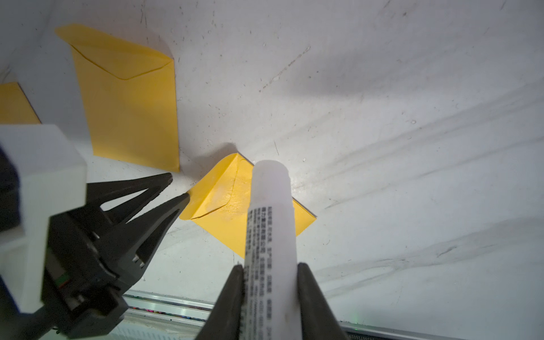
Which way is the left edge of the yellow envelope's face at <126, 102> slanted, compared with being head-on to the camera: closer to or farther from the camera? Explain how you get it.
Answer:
Normal (right, down, forward): [-0.14, 0.41, -0.90]
Result: farther from the camera
